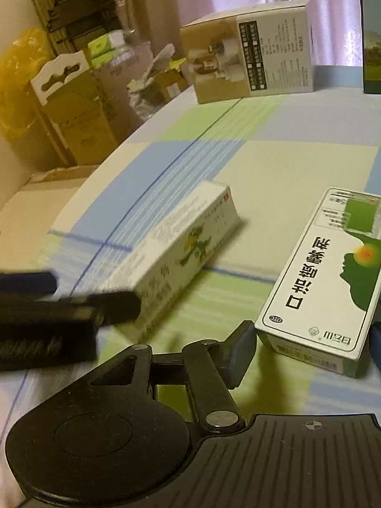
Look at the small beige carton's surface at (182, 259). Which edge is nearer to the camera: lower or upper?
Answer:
Upper
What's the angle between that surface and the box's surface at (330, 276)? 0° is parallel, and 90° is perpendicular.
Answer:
86 degrees
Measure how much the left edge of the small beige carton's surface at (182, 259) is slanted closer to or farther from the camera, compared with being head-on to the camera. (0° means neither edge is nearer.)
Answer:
Closer by 42 degrees
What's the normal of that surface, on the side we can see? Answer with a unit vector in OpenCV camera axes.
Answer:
(0.65, 0.31, -0.69)
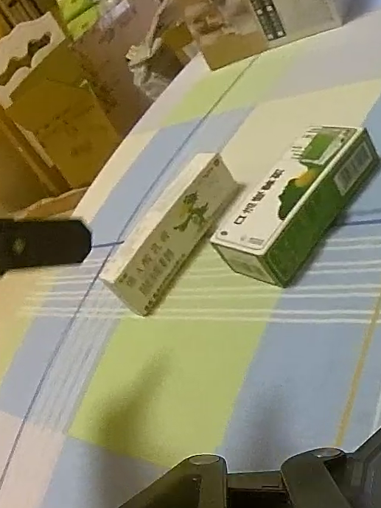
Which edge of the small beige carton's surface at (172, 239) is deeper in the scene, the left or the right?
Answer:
Right
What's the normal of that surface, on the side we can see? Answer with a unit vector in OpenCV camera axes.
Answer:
(0.56, 0.13, -0.82)
